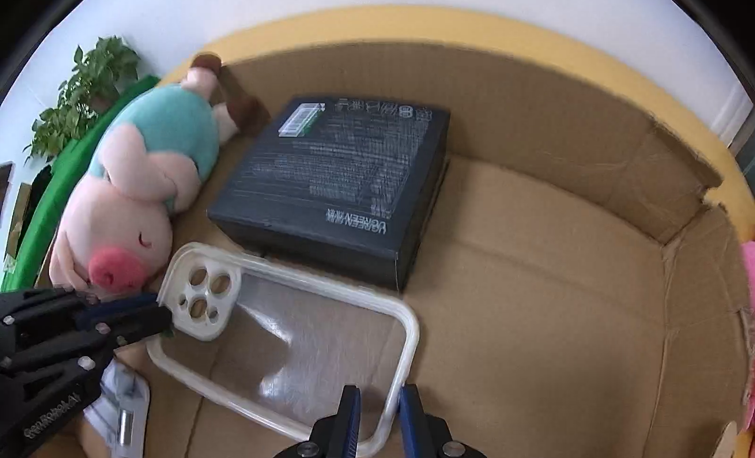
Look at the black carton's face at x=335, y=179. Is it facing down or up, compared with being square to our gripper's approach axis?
Up
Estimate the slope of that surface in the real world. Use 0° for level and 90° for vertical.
2 degrees
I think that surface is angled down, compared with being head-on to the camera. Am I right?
No
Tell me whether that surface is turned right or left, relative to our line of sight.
Left
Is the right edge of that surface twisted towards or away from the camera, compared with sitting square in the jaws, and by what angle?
Towards by 6 degrees
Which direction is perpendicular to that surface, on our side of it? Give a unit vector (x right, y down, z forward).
(-0.10, -0.50, -0.86)
